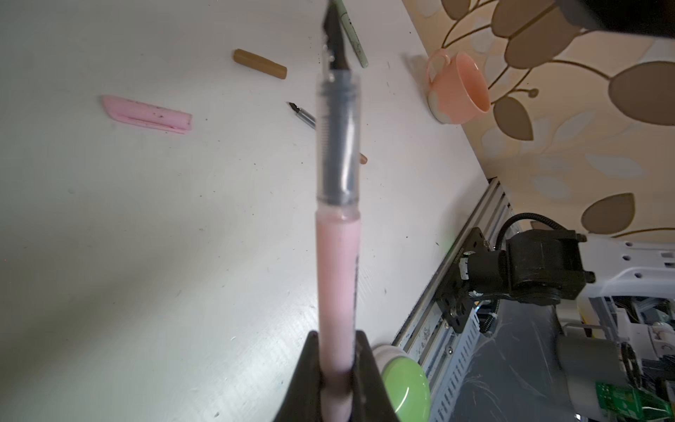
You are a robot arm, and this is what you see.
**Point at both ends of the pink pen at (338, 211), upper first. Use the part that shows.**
(337, 1) and (338, 421)

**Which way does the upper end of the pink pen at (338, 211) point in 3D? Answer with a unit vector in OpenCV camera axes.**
x=0.00, y=-0.96, z=-0.28

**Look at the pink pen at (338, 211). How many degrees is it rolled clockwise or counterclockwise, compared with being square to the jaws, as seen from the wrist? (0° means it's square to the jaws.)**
0 degrees.

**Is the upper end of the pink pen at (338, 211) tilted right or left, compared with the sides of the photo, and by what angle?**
0 degrees.

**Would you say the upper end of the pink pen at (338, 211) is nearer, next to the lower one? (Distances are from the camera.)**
Yep.

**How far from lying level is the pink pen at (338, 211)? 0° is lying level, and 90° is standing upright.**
27 degrees.

